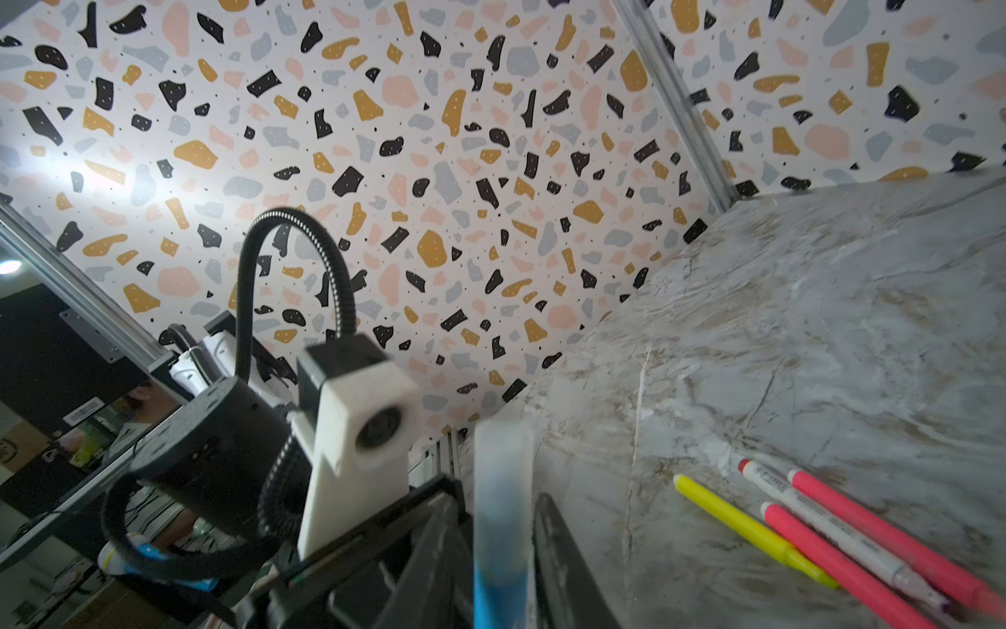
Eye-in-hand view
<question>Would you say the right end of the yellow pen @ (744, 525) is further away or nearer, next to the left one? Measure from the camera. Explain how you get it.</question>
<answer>Ends: right (838, 589); left (673, 477)
Axis, left to right (right, down, forward): [0.35, 0.10, -0.93]
Result: Nearer</answer>
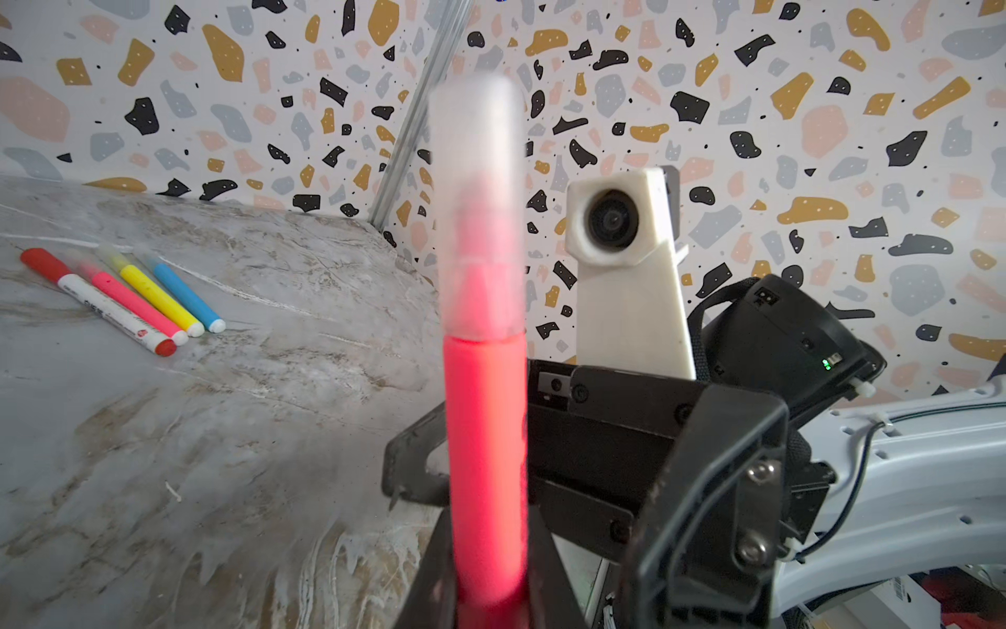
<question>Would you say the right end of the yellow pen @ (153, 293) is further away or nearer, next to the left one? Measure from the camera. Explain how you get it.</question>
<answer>Ends: right (201, 334); left (97, 245)
Axis, left to right (right, down, forward): [0.81, 0.57, -0.12]
Result: Nearer</answer>
